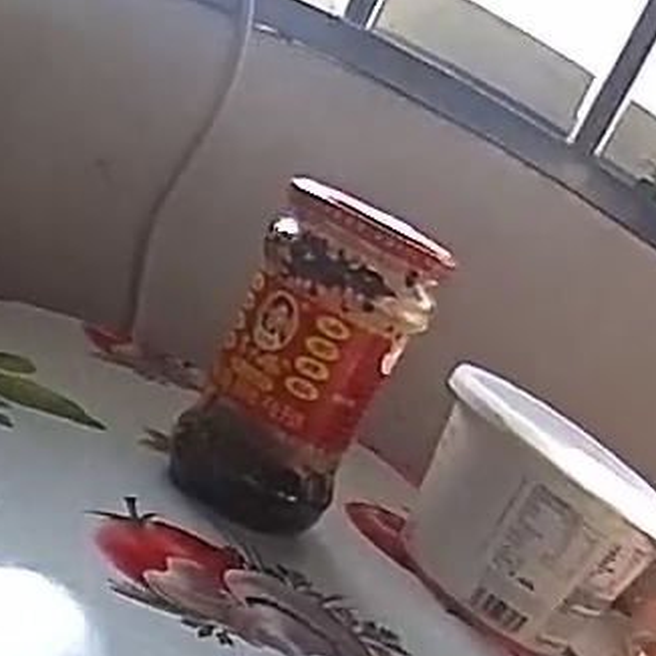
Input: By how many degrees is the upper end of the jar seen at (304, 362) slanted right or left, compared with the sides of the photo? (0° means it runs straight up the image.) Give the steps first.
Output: Ends: upper (379, 210); lower (227, 517)
Result: 26° right
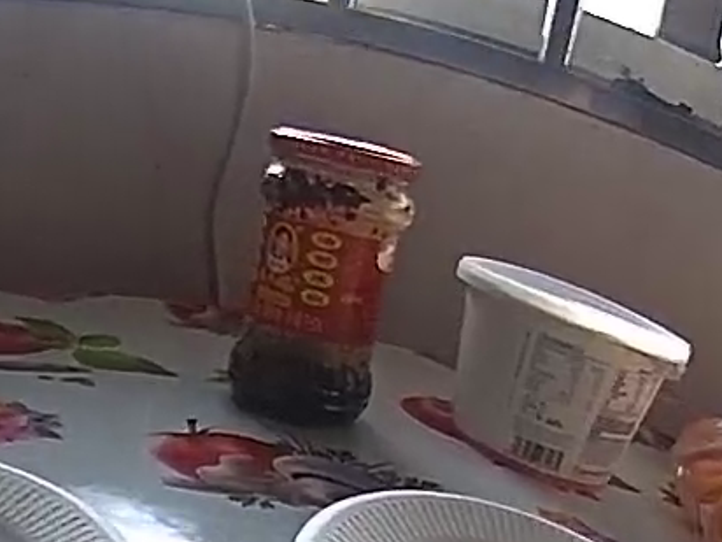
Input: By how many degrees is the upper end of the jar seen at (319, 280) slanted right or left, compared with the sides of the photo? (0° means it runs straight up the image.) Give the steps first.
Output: Ends: upper (346, 137); lower (290, 424)
Result: 11° right
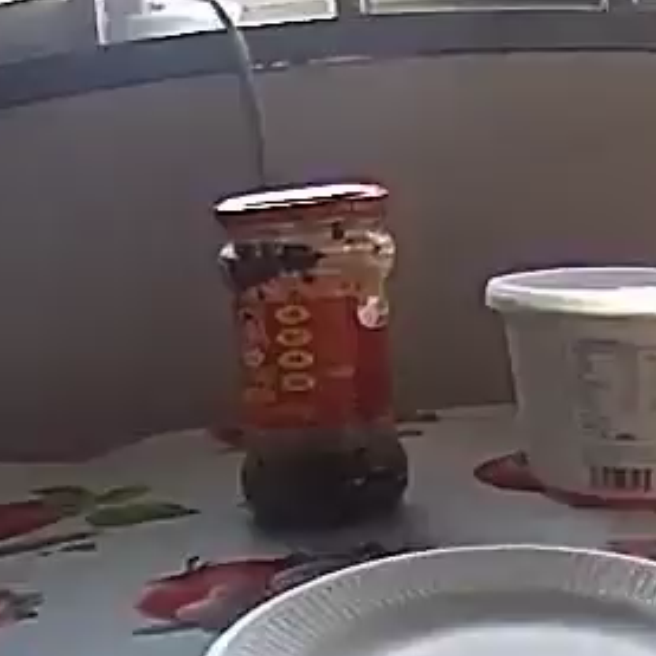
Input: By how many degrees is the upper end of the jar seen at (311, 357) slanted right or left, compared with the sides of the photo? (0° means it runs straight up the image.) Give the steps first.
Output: Ends: upper (295, 184); lower (329, 532)
Result: 6° left
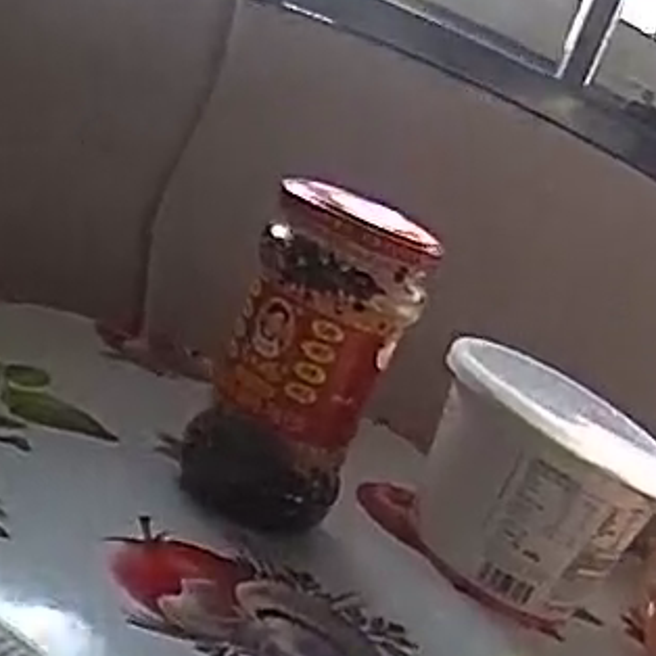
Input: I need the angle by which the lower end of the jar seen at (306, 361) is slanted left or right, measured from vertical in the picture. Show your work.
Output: Ends: lower (235, 522); upper (374, 201)
Result: 23° left
